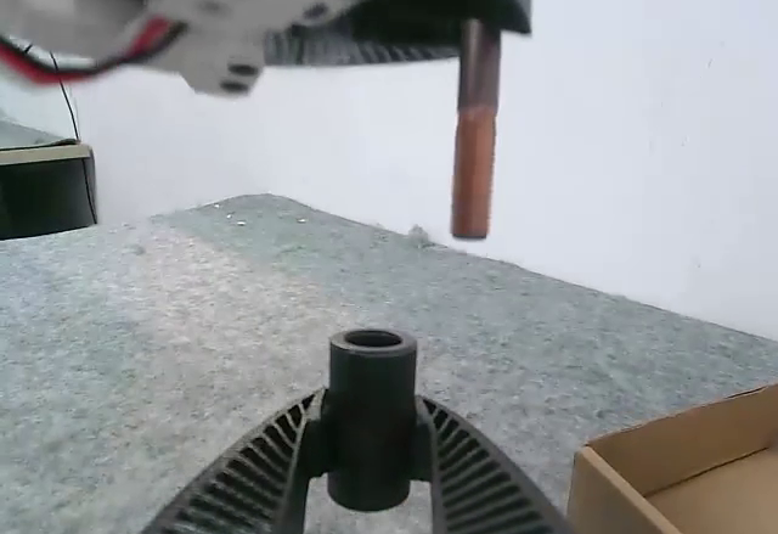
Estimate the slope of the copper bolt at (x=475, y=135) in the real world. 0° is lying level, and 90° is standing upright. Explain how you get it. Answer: Ends: lower (x=469, y=238); upper (x=482, y=19)
Axis, upper to lower (right, down, forward): x=-0.02, y=0.99, z=0.17
Up: x=0.03, y=-0.94, z=-0.35
Result: 79 degrees
